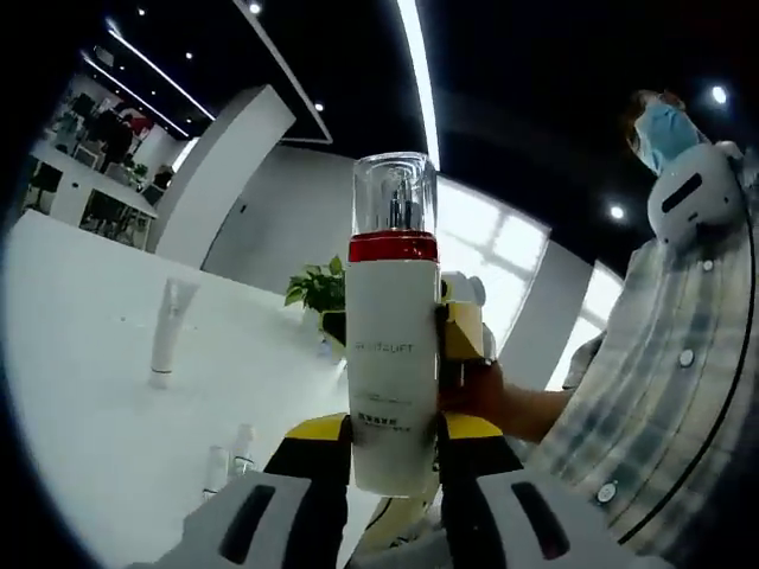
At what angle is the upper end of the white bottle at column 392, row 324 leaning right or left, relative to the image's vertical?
0°
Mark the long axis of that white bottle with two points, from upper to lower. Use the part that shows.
column 392, row 153 and column 392, row 495
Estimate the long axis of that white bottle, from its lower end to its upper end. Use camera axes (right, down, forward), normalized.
x=0.00, y=-1.00, z=0.06
